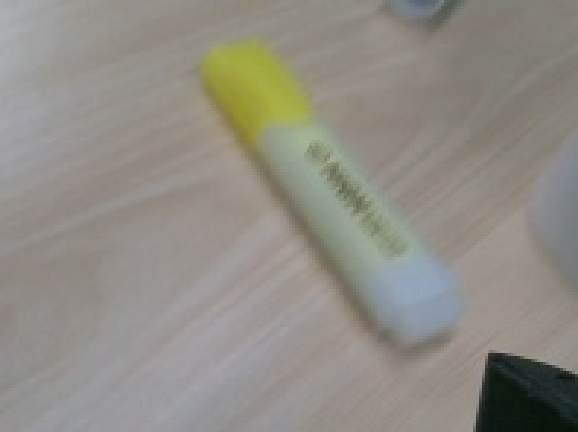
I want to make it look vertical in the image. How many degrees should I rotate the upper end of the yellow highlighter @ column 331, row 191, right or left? Turn it 36 degrees right.
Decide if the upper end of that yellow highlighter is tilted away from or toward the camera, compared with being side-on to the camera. Away.
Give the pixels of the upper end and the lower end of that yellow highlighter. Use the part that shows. column 221, row 41 and column 436, row 337
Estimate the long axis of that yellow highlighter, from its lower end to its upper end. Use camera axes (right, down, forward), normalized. x=-0.49, y=-0.72, z=0.50
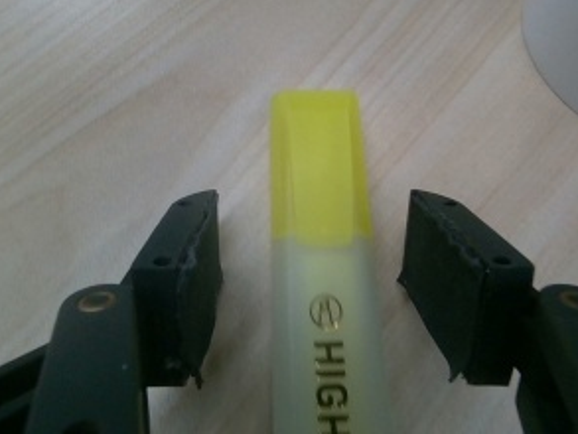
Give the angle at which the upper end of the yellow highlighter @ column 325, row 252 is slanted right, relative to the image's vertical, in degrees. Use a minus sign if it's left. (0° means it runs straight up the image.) -3
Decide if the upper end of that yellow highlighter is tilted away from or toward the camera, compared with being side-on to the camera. Away.
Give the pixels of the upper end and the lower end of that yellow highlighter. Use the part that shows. column 317, row 88 and column 333, row 433
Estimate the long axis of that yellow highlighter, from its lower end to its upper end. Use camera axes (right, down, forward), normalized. x=-0.02, y=-0.95, z=0.30
